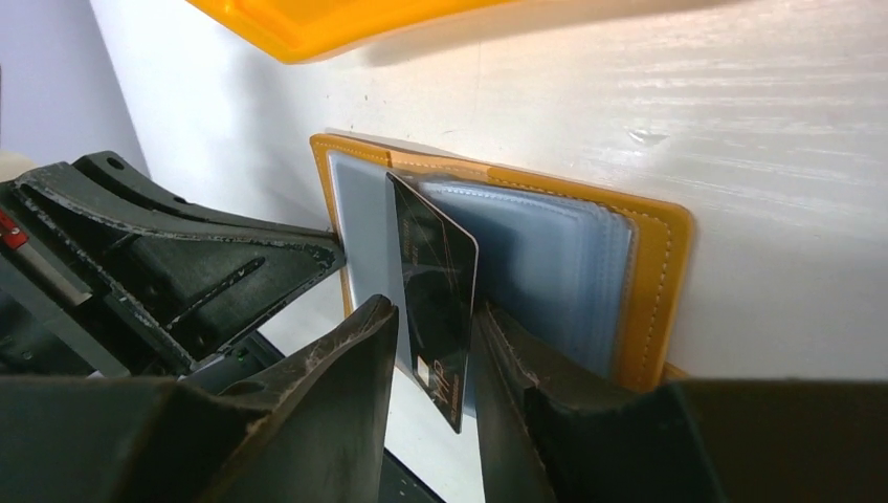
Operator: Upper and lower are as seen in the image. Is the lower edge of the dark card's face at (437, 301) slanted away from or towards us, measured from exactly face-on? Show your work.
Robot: Normal (right, down, forward): x=-0.79, y=0.23, z=-0.56
Result: away from us
